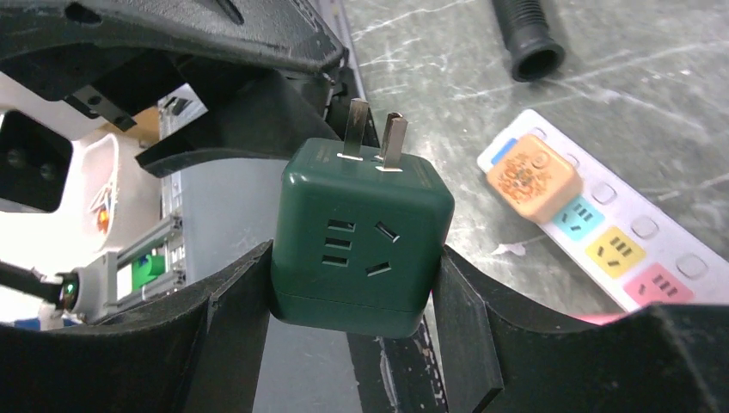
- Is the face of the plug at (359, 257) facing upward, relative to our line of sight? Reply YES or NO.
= NO
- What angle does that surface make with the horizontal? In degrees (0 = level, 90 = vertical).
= 48°
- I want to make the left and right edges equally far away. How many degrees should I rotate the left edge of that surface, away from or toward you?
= 0°
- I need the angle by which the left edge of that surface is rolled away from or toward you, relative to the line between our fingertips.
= 2° toward
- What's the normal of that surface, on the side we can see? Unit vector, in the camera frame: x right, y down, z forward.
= (0.01, 0.40, -0.92)
